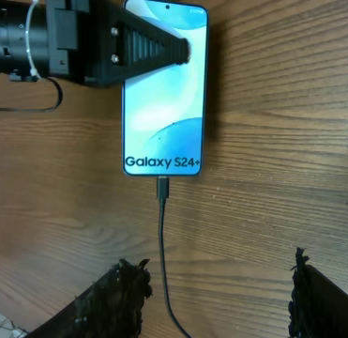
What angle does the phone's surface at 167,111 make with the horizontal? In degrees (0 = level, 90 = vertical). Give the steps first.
Normal (right, down, forward): [0.05, 0.19, -0.98]
Up: [-0.64, 0.11, -0.76]
Result: 43 degrees
